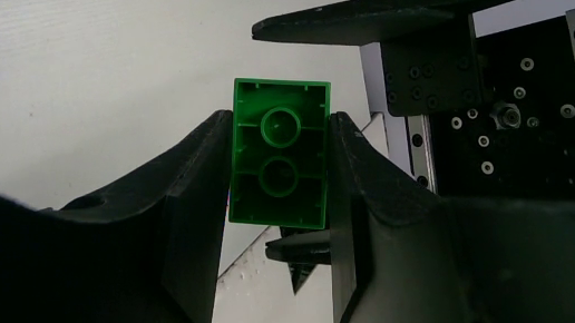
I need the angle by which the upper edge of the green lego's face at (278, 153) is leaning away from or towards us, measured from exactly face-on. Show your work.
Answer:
Normal (right, down, forward): (-0.12, 0.03, -0.99)
Result: towards us by 1 deg
